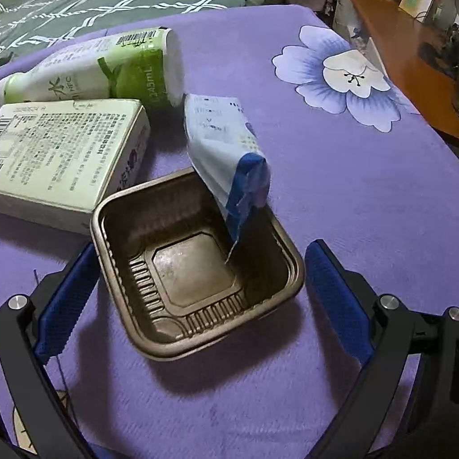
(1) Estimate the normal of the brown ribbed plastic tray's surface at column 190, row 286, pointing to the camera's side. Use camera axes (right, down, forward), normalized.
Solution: (0.09, -0.39, -0.92)
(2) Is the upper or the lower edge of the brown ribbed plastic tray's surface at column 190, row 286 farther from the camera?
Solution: the upper edge
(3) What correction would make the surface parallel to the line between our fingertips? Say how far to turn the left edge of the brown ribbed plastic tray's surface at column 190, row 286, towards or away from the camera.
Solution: turn it 1° towards the camera
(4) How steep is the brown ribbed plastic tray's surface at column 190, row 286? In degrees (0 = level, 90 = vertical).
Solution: 3°
